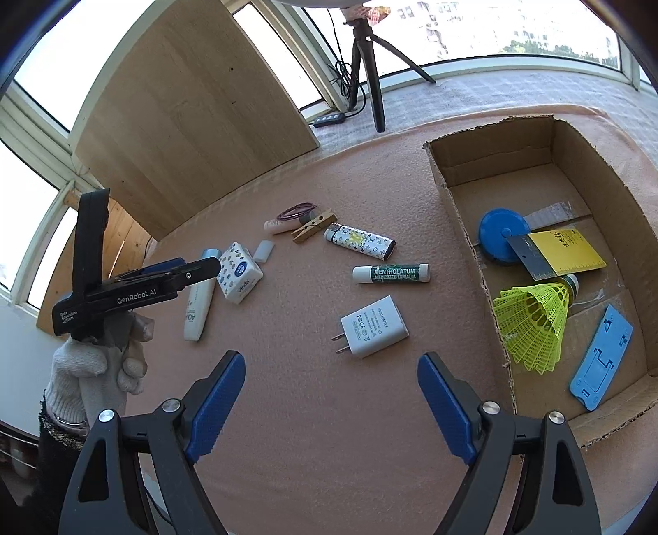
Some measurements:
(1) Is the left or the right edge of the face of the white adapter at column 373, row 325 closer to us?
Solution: right
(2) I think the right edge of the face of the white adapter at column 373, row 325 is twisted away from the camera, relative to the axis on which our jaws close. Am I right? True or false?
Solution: false
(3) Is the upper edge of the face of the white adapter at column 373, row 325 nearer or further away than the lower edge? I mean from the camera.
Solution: further away
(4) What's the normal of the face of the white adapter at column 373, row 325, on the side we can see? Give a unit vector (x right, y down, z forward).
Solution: (-0.45, -0.46, -0.77)
